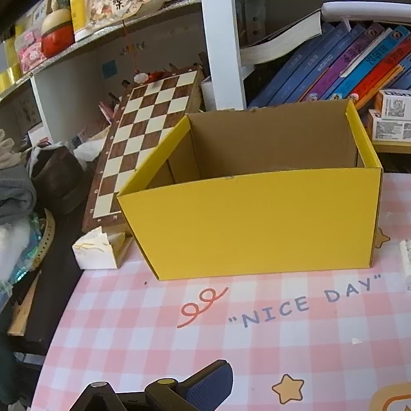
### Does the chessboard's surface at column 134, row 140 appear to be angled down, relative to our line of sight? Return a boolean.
false

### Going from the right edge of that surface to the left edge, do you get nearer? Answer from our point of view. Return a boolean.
false

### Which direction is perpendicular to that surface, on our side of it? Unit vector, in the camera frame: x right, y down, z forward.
x=-0.35, y=-0.43, z=-0.83

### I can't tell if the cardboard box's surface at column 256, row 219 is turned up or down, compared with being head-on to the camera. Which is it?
down

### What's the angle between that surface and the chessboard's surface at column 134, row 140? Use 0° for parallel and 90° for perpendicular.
61 deg

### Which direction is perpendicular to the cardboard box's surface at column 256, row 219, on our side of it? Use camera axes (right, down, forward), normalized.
x=-0.23, y=0.58, z=-0.78

